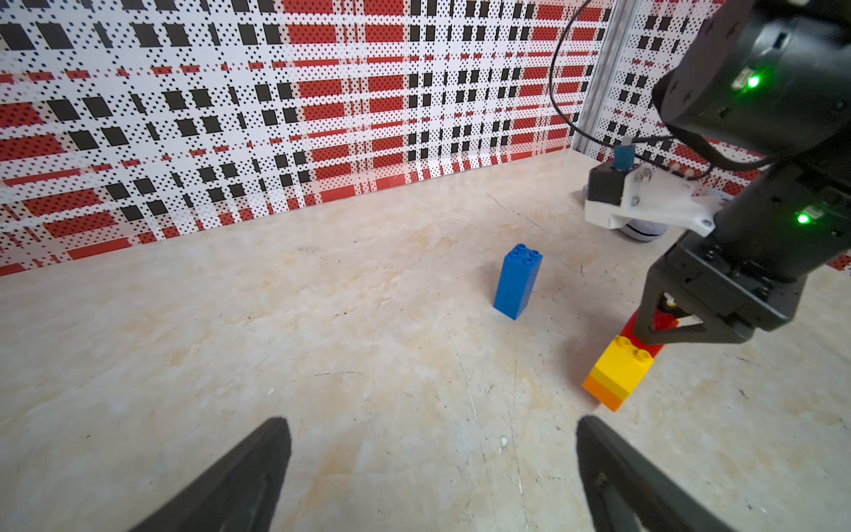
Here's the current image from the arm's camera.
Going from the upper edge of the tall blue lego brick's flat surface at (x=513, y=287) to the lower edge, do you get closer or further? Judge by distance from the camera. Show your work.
Normal (right, down, forward): x=-0.64, y=0.48, z=-0.60
Result: Further
